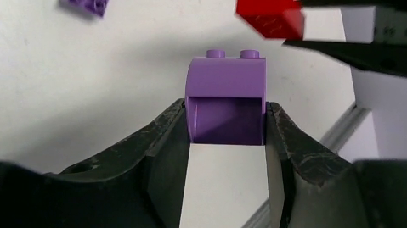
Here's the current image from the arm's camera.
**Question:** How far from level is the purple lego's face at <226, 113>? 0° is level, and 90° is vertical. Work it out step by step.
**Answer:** Normal (right, down, forward): x=-0.16, y=0.19, z=-0.97
Up: x=0.68, y=0.08, z=-0.73
Result: 52°.

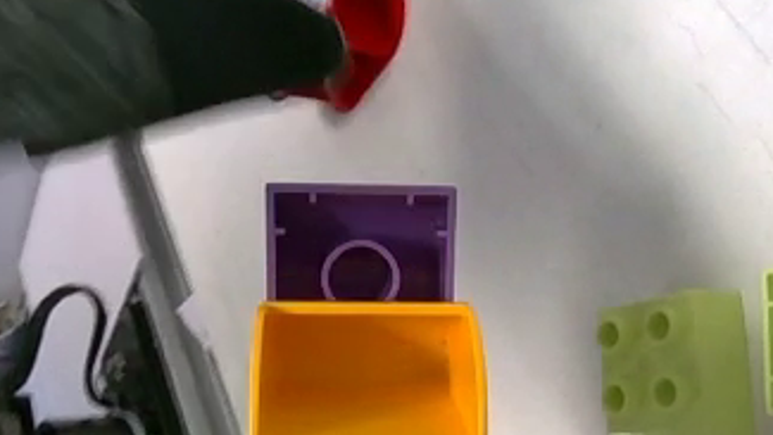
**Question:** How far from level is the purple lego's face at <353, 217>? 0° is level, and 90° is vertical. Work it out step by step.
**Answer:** Normal (right, down, forward): x=-0.06, y=0.12, z=-0.99
Up: x=-0.82, y=-0.07, z=-0.56
Result: 54°.

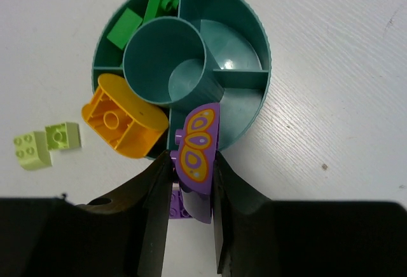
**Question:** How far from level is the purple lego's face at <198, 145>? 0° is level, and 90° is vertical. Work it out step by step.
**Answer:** Normal (right, down, forward): x=-0.05, y=-0.46, z=-0.89
Up: x=-0.21, y=0.01, z=-0.98
Result: 29°.

